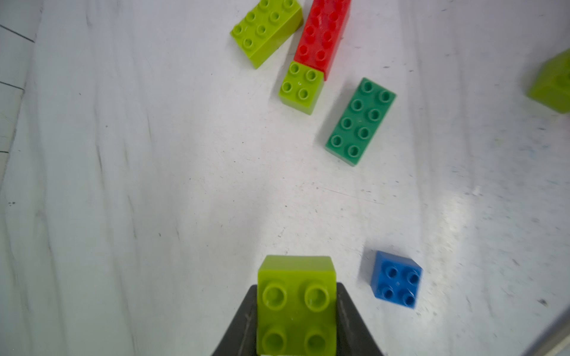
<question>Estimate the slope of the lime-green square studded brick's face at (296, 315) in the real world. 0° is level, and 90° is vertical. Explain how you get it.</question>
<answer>Normal (right, down, forward): [-0.05, -0.10, -0.99]
Up: [-0.17, 0.00, -0.99]
Result: 9 deg.</answer>
